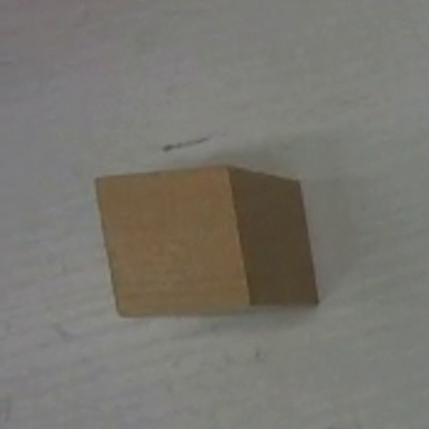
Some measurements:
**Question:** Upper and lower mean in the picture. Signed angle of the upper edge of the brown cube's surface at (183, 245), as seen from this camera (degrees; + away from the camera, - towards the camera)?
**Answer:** 3

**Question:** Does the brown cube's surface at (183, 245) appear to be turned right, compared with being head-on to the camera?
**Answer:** no

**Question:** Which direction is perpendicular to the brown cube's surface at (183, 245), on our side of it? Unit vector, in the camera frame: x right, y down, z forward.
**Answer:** x=-0.54, y=-0.07, z=-0.84

